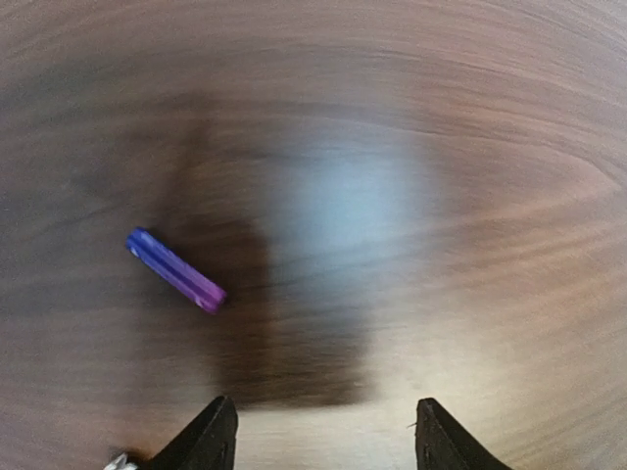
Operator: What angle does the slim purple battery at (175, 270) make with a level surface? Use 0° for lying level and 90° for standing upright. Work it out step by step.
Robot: Ends: right (220, 304); left (130, 234)
Axis, left to right (right, down, forward): (0.81, 0.58, 0.03)
Up: (0.06, -0.02, -1.00)
Result: 0 degrees.
